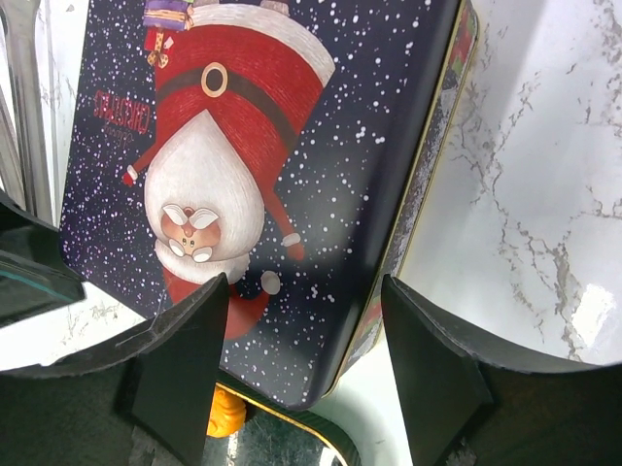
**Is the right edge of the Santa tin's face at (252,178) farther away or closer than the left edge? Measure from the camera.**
Closer

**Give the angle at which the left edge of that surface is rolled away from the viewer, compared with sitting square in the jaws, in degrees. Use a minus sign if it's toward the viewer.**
27

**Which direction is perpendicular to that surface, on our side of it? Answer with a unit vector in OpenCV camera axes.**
x=-0.45, y=0.10, z=-0.89

